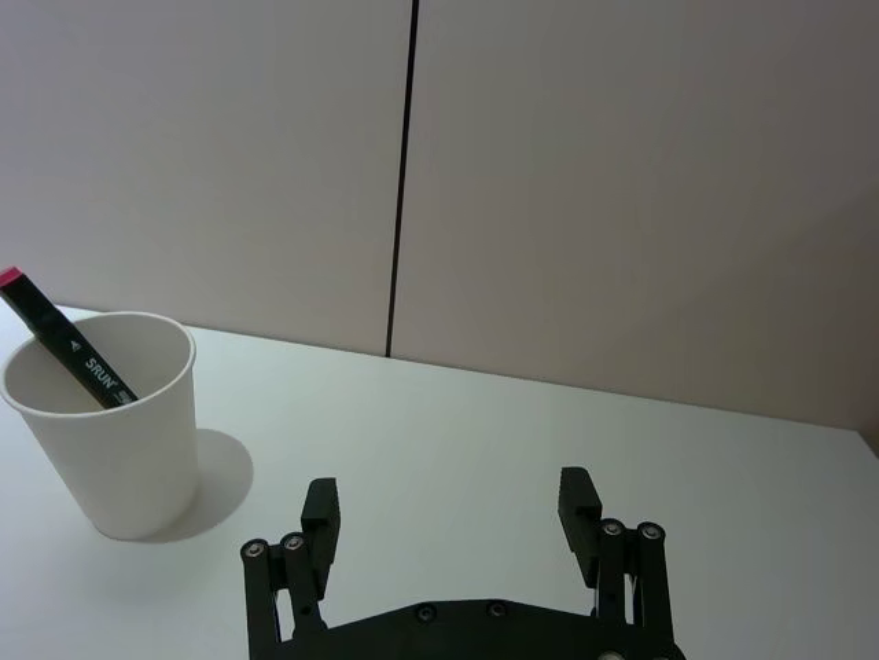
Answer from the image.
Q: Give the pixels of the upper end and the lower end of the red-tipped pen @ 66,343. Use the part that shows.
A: 3,270 and 123,408
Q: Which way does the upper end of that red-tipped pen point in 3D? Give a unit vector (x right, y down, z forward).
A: x=-0.34, y=-0.80, z=-0.50
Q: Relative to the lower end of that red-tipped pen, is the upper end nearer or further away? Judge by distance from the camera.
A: nearer
